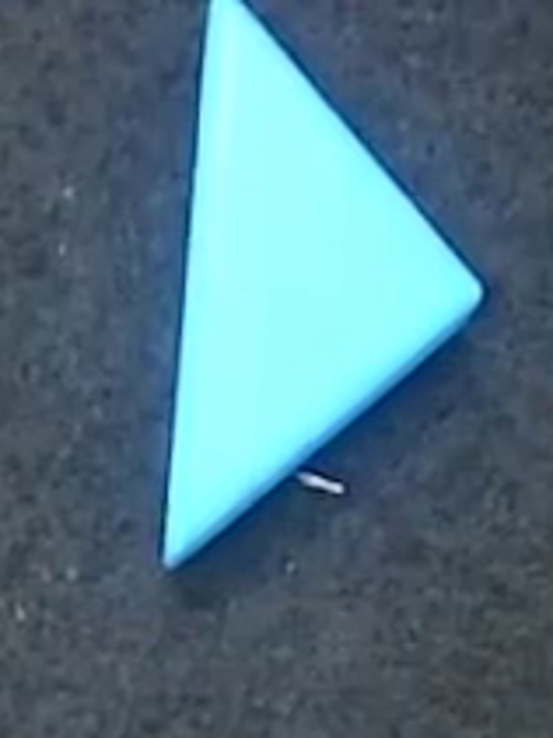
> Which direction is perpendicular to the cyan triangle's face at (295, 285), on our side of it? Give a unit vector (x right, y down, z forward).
(0.08, -0.20, -0.98)
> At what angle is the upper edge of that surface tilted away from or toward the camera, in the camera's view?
away by 14 deg
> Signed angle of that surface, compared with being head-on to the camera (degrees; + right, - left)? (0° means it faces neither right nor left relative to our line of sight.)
5
